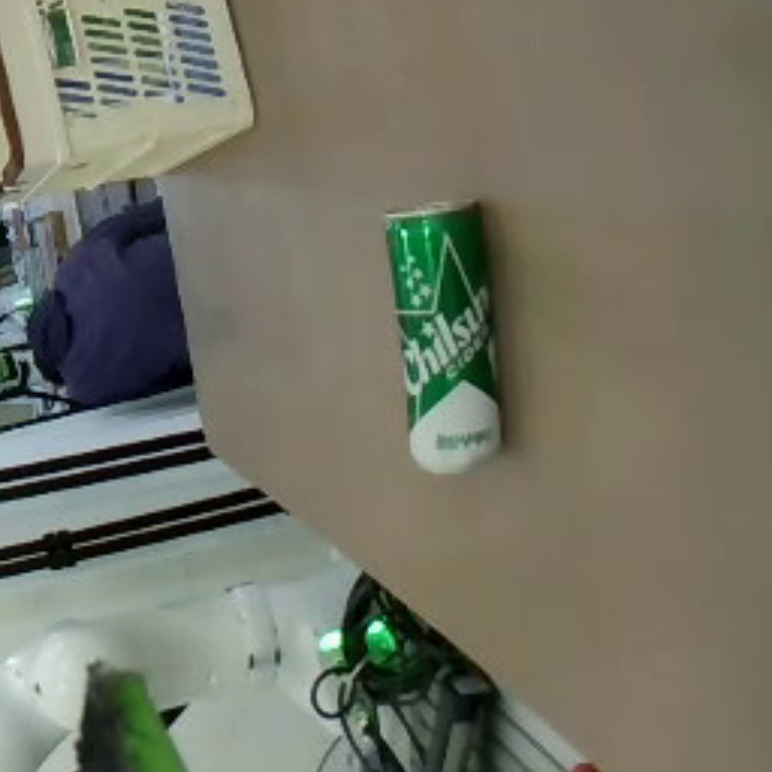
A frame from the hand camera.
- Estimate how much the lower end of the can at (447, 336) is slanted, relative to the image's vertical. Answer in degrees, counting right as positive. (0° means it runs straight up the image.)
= 7
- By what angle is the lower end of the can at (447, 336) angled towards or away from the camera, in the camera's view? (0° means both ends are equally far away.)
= 8 degrees away
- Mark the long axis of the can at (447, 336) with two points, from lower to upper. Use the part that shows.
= (460, 469) and (429, 204)
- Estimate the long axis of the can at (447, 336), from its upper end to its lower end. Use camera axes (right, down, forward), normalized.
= (0.11, 0.98, 0.17)
